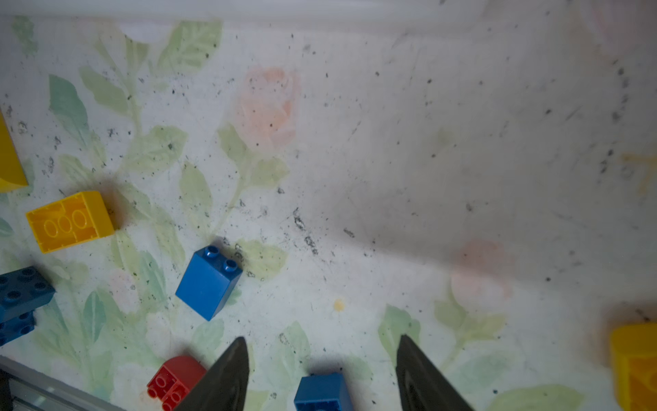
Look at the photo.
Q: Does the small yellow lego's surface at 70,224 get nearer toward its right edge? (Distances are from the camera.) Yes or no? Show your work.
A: Normal (right, down, forward): (-0.19, 0.14, -0.97)
Result: Yes.
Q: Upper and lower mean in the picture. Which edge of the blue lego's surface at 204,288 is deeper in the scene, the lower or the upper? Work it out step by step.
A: Normal (right, down, forward): (-0.16, 0.16, -0.97)
Result: The lower edge.
